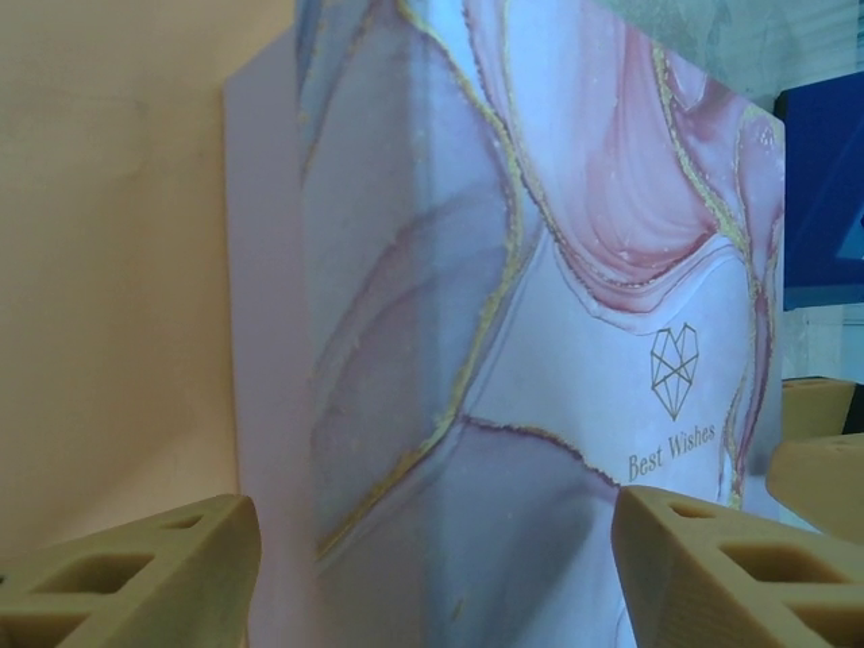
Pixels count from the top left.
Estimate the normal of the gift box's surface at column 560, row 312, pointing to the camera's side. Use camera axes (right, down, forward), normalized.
[0.67, 0.03, -0.75]

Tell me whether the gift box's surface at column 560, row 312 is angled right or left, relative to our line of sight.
right

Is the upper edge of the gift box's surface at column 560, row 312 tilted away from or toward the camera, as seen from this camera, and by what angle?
1° toward the camera

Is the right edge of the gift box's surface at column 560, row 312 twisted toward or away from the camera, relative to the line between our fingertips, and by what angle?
42° away from the camera

